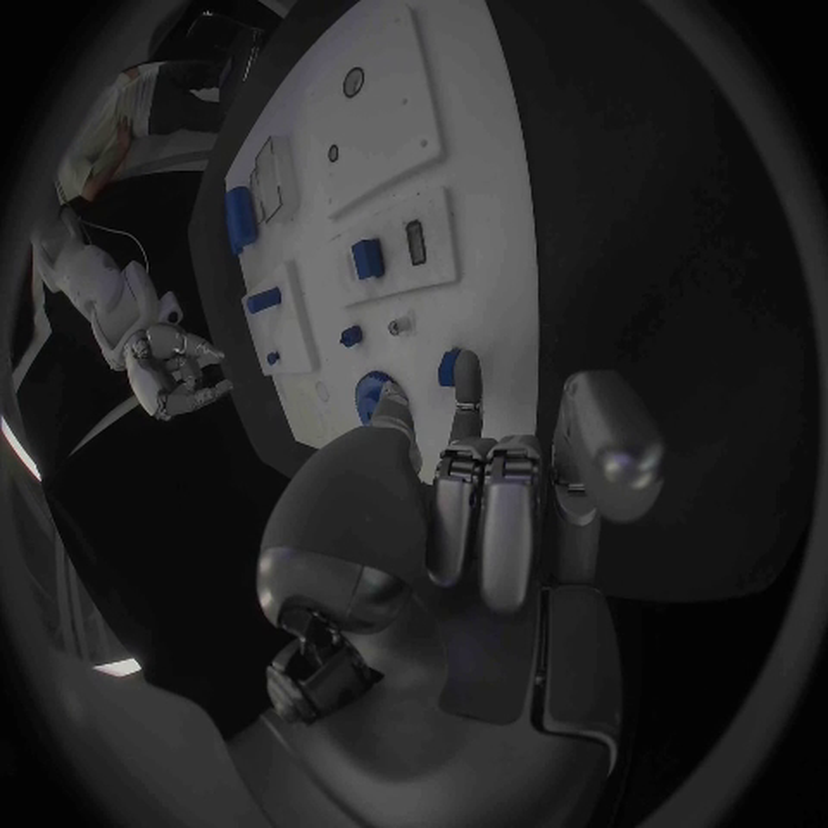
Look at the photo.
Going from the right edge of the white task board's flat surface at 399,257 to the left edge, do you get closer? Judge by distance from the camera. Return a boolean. false
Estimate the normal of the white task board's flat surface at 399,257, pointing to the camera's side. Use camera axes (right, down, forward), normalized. x=-0.51, y=0.51, z=-0.69
